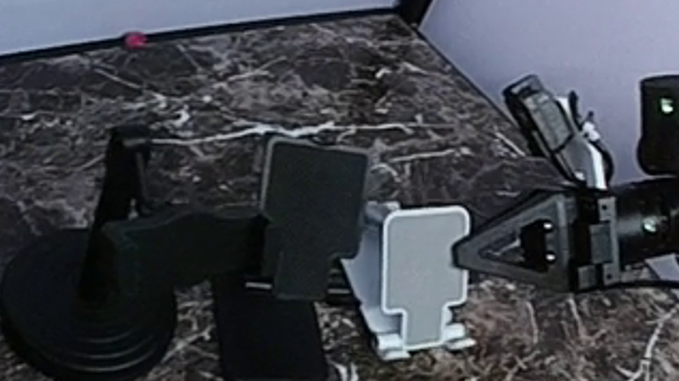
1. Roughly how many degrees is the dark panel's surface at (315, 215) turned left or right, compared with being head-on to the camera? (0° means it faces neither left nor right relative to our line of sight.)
right by 22 deg
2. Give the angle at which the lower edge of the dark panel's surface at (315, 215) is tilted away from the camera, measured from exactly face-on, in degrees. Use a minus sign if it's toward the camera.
8
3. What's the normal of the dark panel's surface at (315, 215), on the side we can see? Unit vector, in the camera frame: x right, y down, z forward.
(0.41, 0.10, -0.91)
